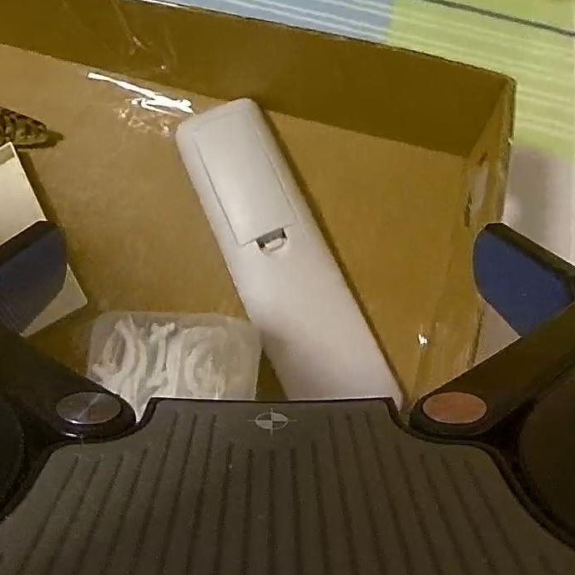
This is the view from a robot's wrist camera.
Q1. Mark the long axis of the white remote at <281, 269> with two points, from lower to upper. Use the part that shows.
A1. <357, 426> and <209, 109>

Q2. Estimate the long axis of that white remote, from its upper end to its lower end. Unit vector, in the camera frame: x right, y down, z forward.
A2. (0.41, 0.90, -0.16)

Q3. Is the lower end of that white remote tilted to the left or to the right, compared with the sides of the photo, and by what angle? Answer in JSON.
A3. {"direction": "right", "degrees": 25}

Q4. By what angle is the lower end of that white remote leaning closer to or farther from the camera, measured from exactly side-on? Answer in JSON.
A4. {"direction": "closer", "degrees": 12}

